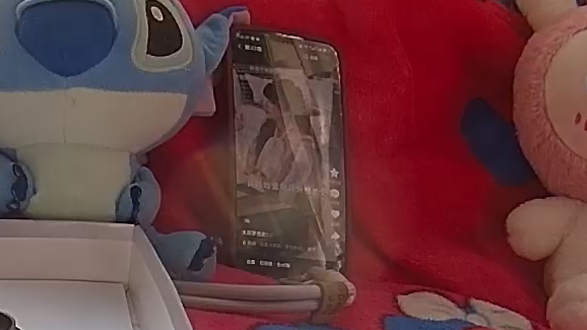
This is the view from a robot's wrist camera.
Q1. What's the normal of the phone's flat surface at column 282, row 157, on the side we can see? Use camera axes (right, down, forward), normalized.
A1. (0.35, -0.22, -0.91)

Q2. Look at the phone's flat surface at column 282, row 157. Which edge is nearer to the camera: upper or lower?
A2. Lower

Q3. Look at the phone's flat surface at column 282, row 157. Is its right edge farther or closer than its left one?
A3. Farther

